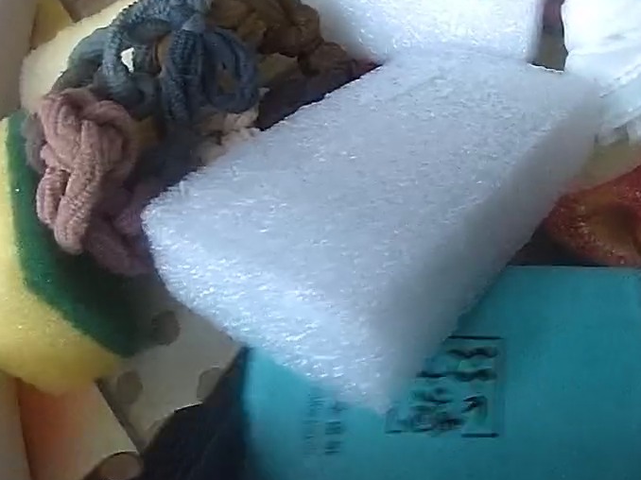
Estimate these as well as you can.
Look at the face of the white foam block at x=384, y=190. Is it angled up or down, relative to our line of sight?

up

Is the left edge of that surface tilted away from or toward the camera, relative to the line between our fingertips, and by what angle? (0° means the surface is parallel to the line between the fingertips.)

3° toward

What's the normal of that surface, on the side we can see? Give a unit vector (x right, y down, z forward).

(-0.10, -0.72, -0.69)

